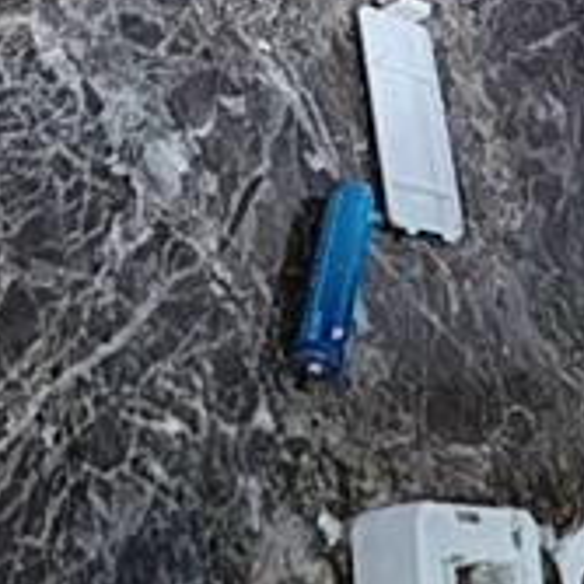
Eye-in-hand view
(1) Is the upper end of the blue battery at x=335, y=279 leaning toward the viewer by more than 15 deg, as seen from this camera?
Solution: No.
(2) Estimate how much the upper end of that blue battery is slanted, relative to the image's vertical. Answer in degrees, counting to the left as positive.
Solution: -11
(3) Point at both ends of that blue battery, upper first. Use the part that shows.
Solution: x=355, y=180 and x=315, y=377
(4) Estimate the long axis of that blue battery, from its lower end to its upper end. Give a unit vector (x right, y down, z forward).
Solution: [0.18, -0.83, 0.53]
